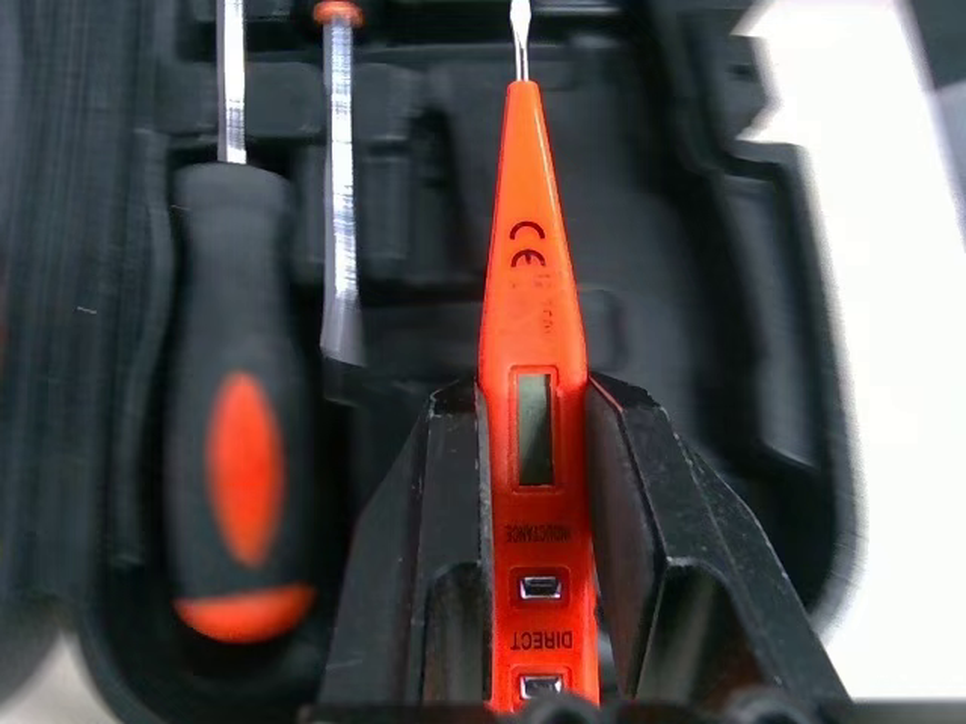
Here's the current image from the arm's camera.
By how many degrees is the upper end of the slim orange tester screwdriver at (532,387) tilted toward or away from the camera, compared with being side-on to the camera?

away by 7°

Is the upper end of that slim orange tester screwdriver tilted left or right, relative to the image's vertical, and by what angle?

left by 2°

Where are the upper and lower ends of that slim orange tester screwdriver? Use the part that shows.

(520,75) and (544,711)

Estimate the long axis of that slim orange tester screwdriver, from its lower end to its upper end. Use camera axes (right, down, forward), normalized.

[-0.03, -0.99, 0.14]

